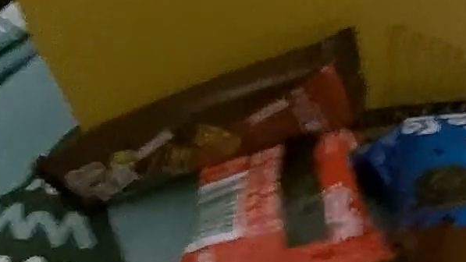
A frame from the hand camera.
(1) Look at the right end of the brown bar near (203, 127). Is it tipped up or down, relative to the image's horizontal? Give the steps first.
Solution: Ends: right (368, 76); left (45, 191)
Result: Up.
